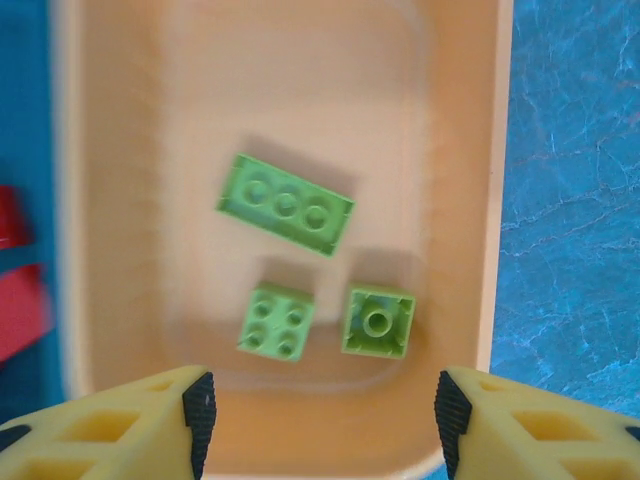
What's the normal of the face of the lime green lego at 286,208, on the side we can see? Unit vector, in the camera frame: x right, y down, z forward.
x=-0.04, y=0.14, z=-0.99
